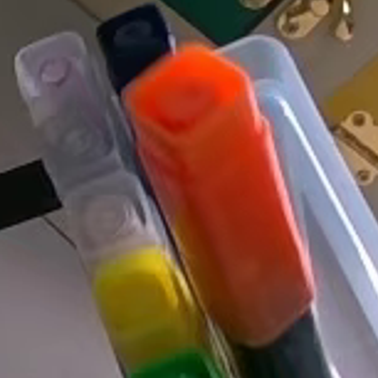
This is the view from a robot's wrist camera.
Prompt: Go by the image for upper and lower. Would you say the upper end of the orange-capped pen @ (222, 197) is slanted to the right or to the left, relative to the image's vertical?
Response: left

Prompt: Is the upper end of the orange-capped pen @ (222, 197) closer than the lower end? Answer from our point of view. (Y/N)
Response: Y

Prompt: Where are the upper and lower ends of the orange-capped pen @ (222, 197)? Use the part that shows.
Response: (170, 54) and (275, 341)

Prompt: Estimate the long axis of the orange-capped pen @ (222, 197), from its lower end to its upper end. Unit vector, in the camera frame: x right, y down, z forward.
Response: [-0.32, -0.84, -0.43]

